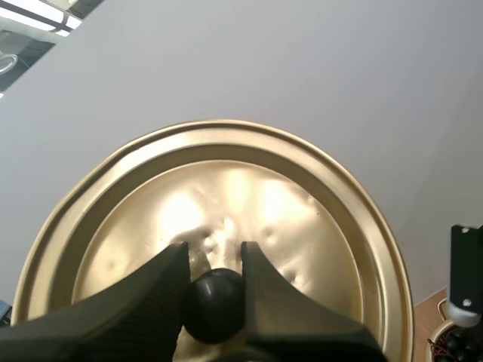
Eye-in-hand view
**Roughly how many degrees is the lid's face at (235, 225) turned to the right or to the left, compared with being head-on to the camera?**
To the left by 3°

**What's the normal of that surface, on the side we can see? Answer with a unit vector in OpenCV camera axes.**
[-0.03, -0.22, -0.97]

